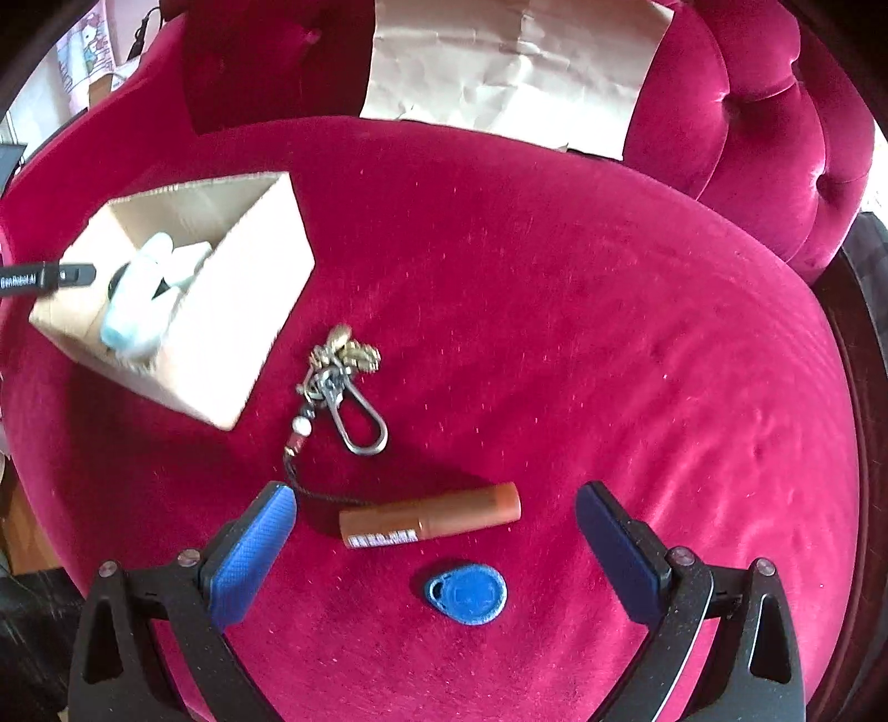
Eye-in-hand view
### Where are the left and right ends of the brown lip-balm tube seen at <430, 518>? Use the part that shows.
<340, 531> and <519, 499>

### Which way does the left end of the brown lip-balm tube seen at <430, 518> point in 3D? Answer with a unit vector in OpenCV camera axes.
[-0.98, 0.15, -0.13]

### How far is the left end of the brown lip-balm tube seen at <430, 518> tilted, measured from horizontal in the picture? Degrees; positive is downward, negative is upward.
10

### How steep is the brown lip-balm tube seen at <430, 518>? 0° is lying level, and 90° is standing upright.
1 degree.

